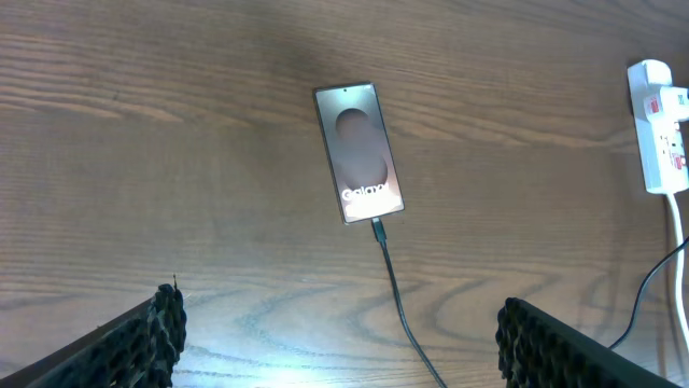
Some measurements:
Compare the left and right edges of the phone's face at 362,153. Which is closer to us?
left
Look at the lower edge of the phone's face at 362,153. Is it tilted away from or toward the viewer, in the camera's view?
toward
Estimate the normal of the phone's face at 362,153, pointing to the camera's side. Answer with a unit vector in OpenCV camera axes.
(0.20, -0.13, -0.97)
